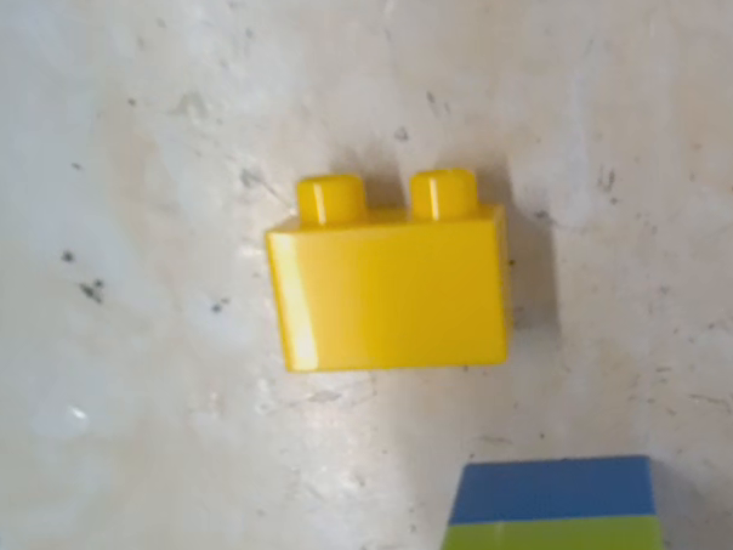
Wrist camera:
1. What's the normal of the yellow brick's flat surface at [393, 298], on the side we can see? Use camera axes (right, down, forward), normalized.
(-0.26, 0.24, -0.94)
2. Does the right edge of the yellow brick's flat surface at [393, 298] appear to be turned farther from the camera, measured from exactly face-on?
no
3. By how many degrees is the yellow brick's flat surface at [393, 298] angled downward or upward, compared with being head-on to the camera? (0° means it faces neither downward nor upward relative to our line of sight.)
16° down
